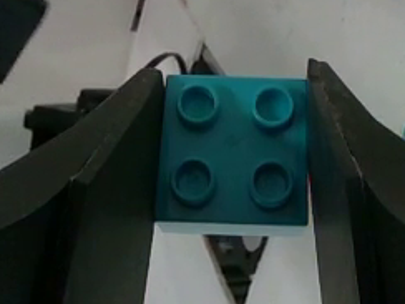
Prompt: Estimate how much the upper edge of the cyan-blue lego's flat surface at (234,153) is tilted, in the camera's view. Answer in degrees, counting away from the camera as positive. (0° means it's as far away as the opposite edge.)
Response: 6

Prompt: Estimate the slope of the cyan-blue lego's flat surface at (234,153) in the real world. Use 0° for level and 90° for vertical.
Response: 66 degrees

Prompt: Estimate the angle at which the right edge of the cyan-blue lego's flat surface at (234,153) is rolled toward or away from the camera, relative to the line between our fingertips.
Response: 4 degrees away from the camera

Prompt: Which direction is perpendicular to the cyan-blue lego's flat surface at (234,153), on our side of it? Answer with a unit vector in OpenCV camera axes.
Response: x=-0.03, y=-0.10, z=-0.99

